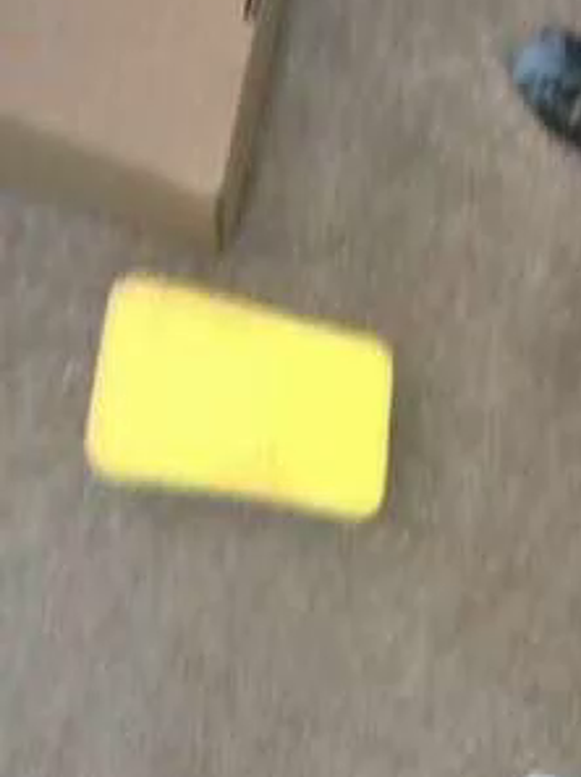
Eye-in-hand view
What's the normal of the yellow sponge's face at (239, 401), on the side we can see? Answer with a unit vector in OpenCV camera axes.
(0.23, -0.18, -0.96)
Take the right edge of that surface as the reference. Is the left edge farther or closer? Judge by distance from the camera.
closer
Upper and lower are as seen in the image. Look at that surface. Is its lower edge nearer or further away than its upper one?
nearer
